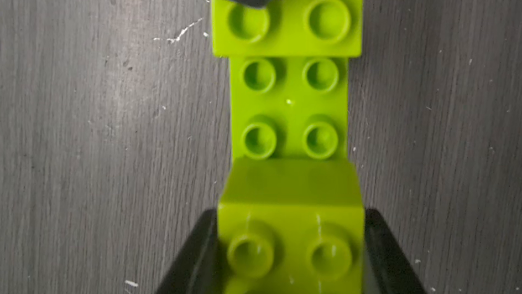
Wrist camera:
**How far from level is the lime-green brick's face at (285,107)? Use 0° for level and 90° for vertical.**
3 degrees

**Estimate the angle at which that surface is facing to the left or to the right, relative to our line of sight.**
2 degrees to the left

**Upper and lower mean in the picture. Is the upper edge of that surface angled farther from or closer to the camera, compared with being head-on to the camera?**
closer to the camera

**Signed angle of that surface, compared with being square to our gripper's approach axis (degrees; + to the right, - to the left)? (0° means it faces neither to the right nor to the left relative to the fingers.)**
0

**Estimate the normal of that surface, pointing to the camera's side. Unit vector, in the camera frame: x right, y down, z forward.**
x=-0.09, y=0.45, z=-0.89

